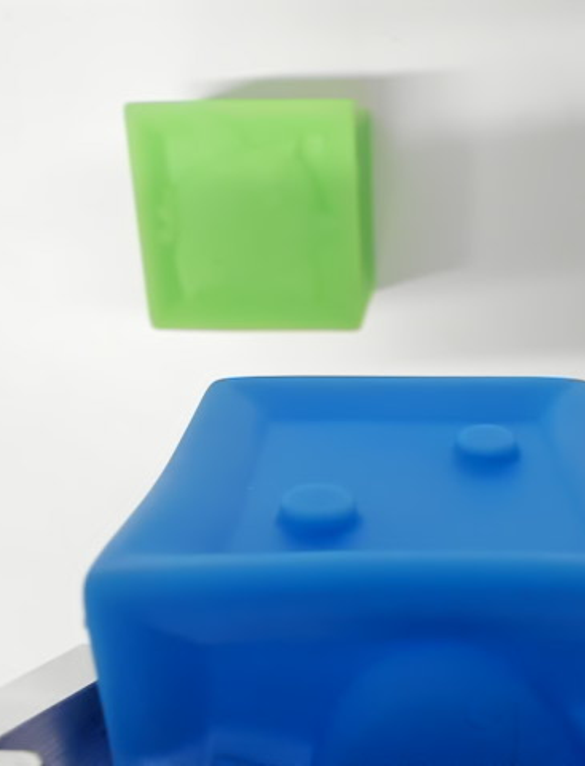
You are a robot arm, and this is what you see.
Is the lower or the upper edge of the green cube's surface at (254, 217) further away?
The lower edge
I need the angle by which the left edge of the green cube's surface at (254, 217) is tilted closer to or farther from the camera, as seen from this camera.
Farther from the camera by 12 degrees
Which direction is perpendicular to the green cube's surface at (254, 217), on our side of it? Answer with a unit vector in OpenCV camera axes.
x=-0.16, y=0.33, z=-0.93
